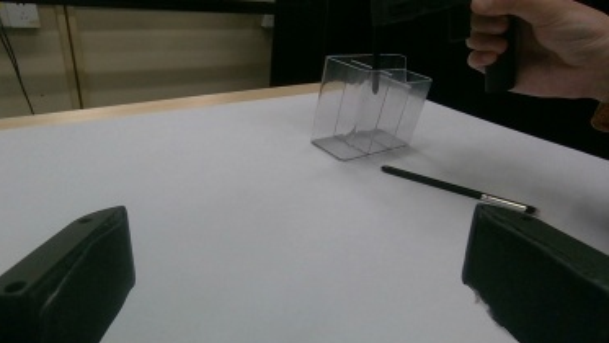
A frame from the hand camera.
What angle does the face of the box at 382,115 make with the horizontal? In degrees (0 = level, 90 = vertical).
89 degrees

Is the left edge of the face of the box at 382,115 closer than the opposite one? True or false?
true

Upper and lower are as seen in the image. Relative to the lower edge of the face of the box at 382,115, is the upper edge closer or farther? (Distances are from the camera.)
closer

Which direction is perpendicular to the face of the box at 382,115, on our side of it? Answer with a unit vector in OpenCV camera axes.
[0.62, 0.47, -0.63]

